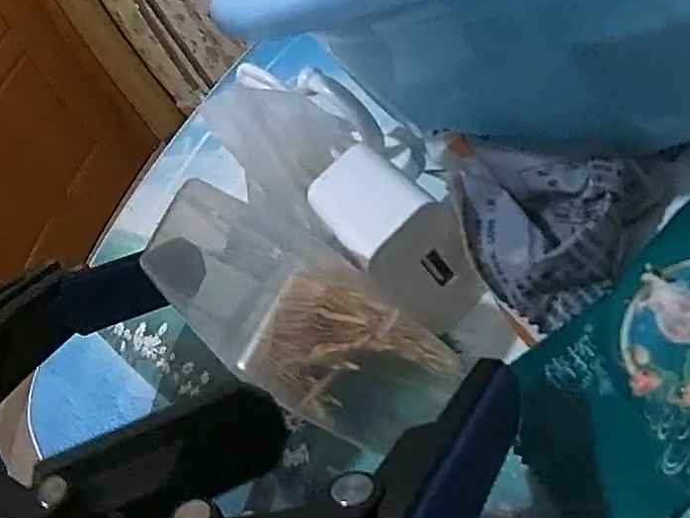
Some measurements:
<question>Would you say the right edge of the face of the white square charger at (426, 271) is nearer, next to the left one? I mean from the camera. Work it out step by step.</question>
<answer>Normal (right, down, forward): (0.38, 0.45, -0.81)
Result: No</answer>
